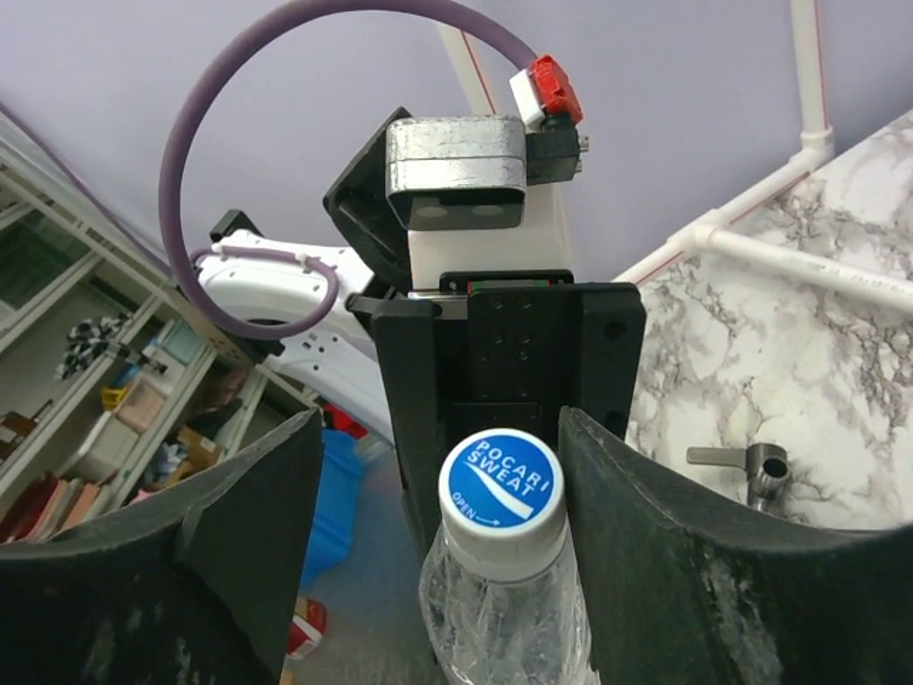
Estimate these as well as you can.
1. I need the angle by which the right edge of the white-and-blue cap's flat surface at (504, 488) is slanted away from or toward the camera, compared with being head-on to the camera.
toward by 6 degrees
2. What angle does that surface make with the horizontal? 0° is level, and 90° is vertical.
35 degrees
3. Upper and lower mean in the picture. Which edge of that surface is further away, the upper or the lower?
upper
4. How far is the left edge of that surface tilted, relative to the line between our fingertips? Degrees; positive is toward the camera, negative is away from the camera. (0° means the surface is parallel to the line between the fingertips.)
-7
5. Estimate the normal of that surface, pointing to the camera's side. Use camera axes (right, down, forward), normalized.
[-0.15, -0.69, -0.71]
